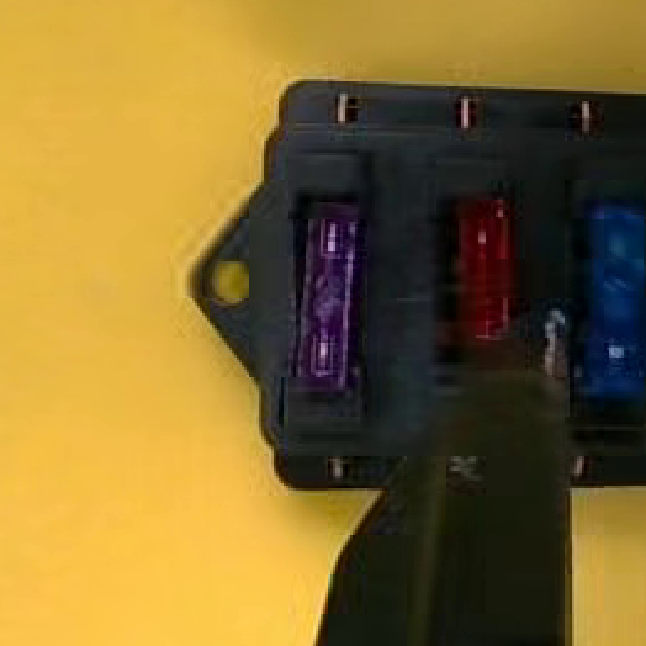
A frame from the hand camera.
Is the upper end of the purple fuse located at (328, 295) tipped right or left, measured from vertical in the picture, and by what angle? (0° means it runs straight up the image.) 4 degrees right
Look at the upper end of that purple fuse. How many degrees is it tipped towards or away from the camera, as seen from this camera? 4 degrees towards
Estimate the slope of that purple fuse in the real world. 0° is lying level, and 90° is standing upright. 3 degrees
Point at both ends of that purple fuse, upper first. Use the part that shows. (334, 202) and (322, 390)
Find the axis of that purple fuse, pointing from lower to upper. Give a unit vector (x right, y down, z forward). (0.06, -0.99, -0.10)
